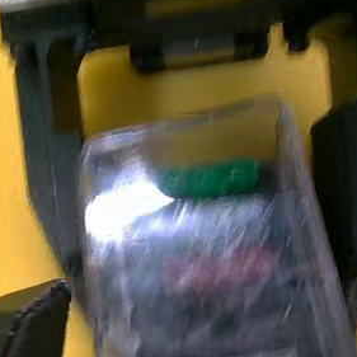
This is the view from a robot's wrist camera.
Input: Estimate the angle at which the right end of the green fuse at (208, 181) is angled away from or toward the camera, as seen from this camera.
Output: 4 deg toward
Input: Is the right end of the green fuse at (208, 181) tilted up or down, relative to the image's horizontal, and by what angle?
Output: 5 deg up
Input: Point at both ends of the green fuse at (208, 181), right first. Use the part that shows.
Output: (259, 176) and (158, 185)
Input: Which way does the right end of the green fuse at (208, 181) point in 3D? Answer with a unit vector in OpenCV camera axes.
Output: [0.99, -0.09, -0.12]
